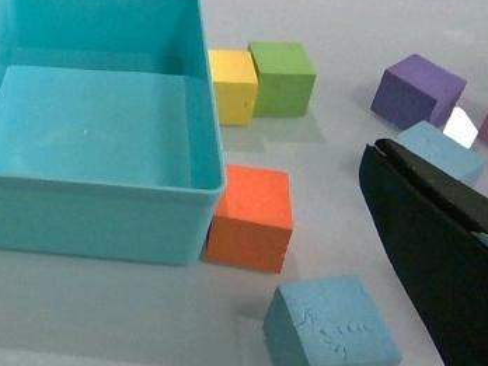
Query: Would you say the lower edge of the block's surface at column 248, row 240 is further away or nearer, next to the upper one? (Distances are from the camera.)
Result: further away
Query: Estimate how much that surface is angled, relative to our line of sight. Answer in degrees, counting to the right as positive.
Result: -1
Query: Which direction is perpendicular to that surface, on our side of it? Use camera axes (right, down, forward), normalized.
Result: [0.00, 0.73, -0.69]
